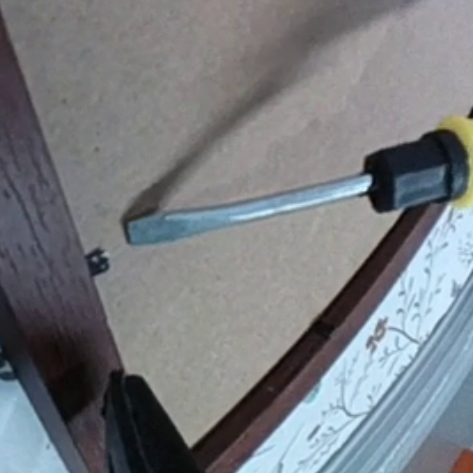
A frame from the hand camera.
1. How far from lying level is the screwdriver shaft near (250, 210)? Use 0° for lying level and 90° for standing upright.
35 degrees
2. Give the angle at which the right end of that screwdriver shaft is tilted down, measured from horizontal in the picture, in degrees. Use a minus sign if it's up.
-12
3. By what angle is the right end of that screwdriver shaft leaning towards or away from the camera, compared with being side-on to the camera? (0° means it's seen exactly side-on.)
Away by 14 degrees
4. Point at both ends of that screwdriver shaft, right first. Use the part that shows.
(373, 182) and (126, 234)
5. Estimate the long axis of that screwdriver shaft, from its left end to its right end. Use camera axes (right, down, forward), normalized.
(0.96, -0.19, 0.21)
